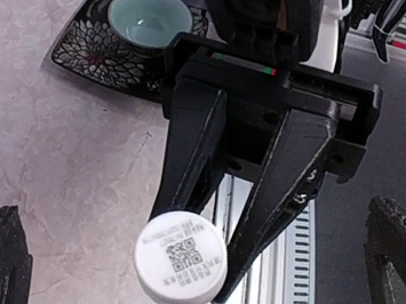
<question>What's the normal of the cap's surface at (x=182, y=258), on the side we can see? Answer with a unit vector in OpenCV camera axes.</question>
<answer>(0.04, -0.36, -0.93)</answer>
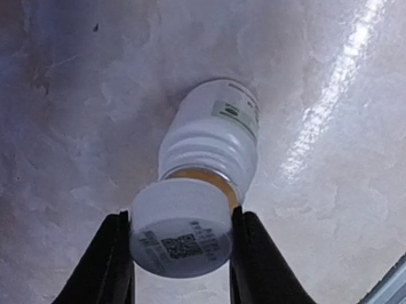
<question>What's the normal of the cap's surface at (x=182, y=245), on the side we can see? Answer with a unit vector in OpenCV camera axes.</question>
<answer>(0.03, 0.51, -0.86)</answer>
